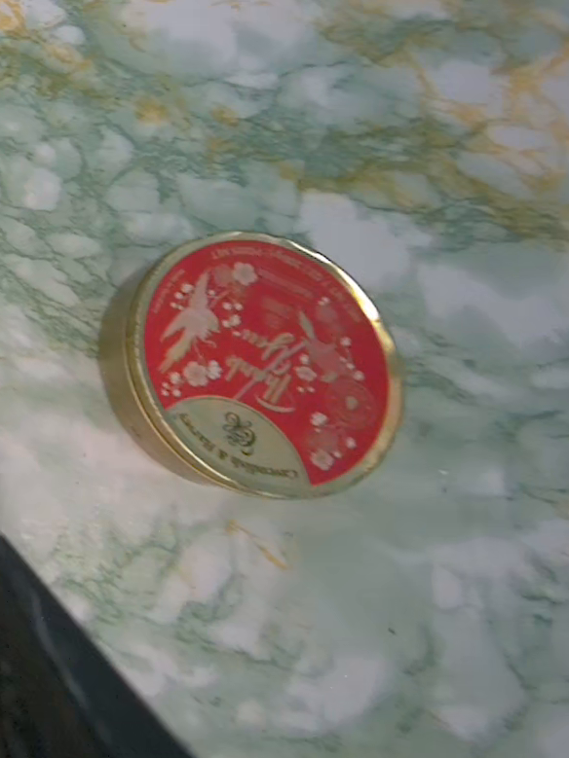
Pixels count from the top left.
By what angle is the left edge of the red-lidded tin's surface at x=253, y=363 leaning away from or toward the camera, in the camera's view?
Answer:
Toward by 31°.
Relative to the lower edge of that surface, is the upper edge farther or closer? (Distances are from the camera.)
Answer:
Farther.
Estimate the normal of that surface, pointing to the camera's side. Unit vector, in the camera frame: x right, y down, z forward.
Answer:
(0.53, -0.12, -0.84)
